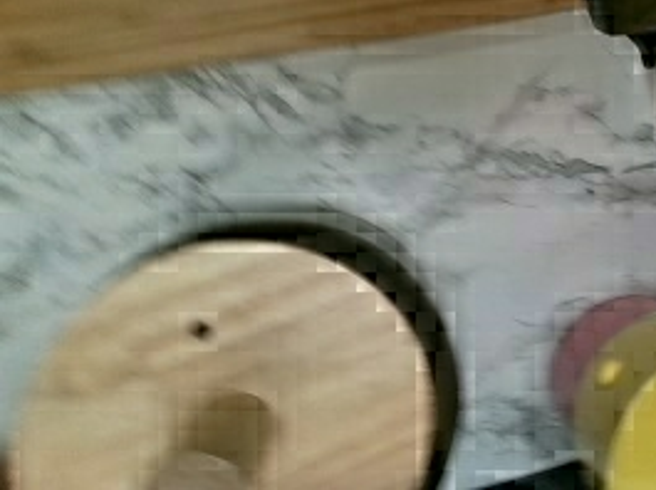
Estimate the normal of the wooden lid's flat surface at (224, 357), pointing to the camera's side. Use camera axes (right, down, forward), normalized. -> x=-0.05, y=0.03, z=-1.00
